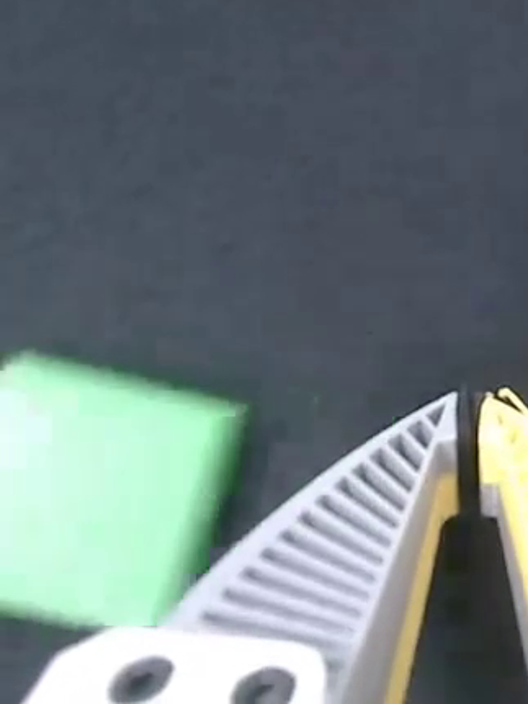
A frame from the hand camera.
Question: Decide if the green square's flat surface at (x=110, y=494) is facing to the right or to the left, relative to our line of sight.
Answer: Left

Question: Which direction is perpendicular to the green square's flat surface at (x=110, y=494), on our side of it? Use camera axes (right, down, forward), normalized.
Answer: x=-0.15, y=-0.21, z=-0.97

